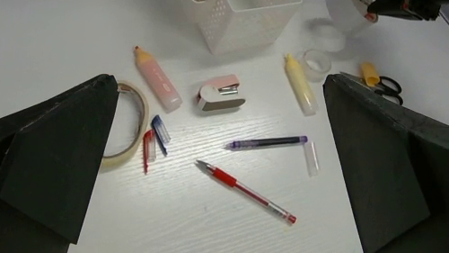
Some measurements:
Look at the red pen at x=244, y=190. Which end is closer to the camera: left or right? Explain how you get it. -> Ends: right x=295, y=221; left x=197, y=160
Axis, left to right (right, down, forward): [0.85, 0.52, 0.10]
Result: Left
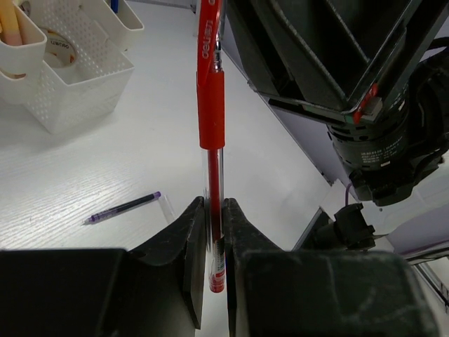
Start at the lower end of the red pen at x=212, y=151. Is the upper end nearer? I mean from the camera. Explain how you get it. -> Ends: upper x=207, y=0; lower x=217, y=292
Axis, lower to upper (right, down, forward): [-0.01, -0.89, -0.46]
Result: Yep
